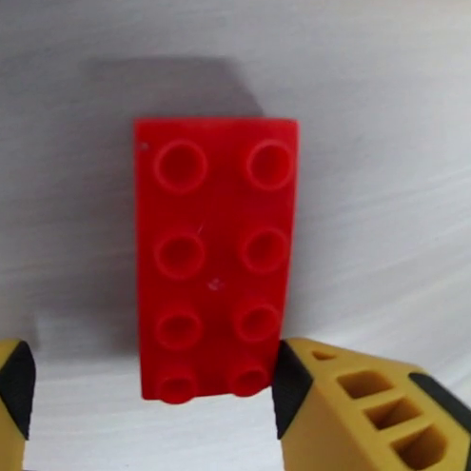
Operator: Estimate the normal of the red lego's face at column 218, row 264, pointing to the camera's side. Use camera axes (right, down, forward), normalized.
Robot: (0.22, 0.33, -0.92)
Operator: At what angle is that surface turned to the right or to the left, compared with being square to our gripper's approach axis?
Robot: 1° left.
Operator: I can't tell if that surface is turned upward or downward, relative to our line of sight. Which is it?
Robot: Down.
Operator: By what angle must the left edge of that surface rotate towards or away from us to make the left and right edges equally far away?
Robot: Turn it 11° away from us.
